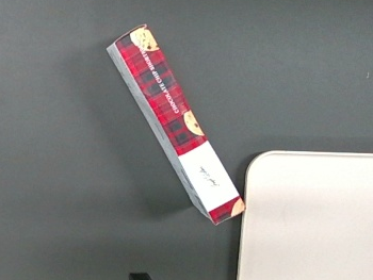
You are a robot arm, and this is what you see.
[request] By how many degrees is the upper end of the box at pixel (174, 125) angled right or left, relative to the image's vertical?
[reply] left by 28 degrees
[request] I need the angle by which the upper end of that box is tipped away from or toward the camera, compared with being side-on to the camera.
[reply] toward by 11 degrees
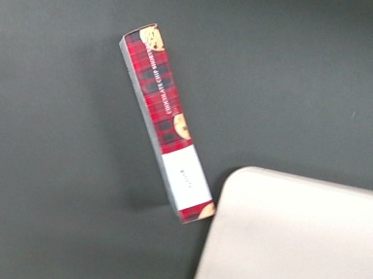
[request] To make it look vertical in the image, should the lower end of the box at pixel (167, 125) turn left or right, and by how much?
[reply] turn it left by 18 degrees
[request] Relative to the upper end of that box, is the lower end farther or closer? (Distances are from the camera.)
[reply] farther
